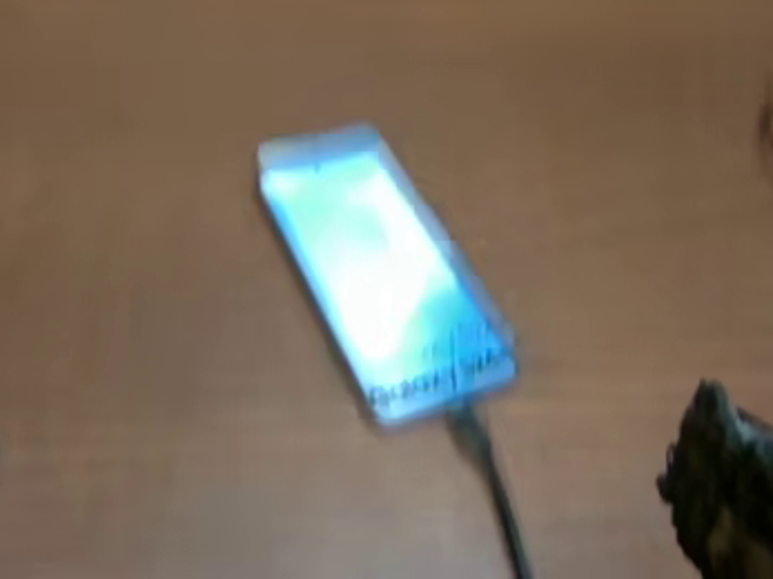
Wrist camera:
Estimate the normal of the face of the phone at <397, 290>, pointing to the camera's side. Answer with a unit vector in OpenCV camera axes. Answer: [0.14, -0.60, -0.79]
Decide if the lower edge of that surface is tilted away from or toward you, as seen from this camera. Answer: toward
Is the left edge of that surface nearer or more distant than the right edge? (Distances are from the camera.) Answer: nearer
